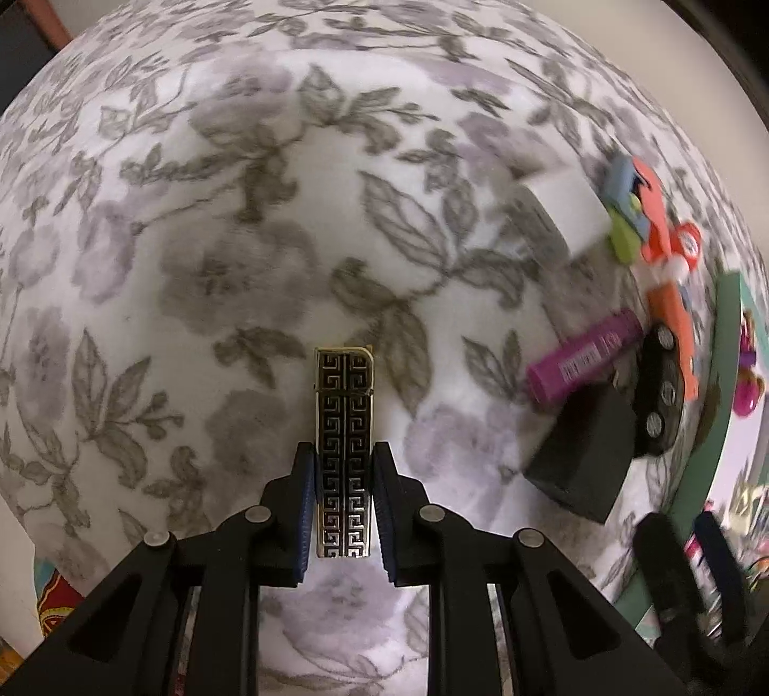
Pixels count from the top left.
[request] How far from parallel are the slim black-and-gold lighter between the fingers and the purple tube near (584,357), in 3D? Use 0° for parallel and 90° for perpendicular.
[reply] 63 deg.
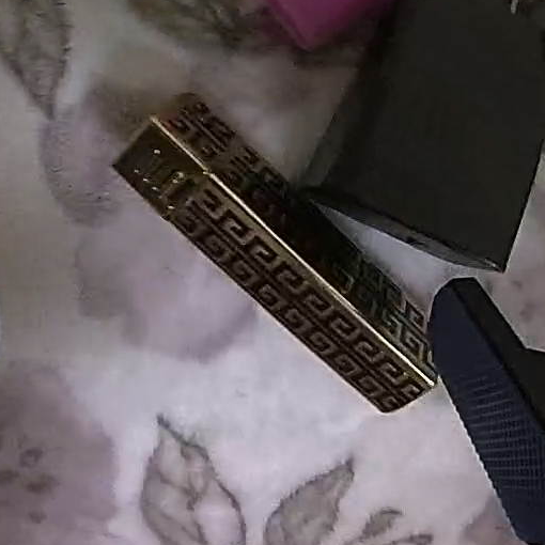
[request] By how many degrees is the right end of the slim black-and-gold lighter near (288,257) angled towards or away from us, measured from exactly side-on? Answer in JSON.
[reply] {"direction": "away", "degrees": 13}
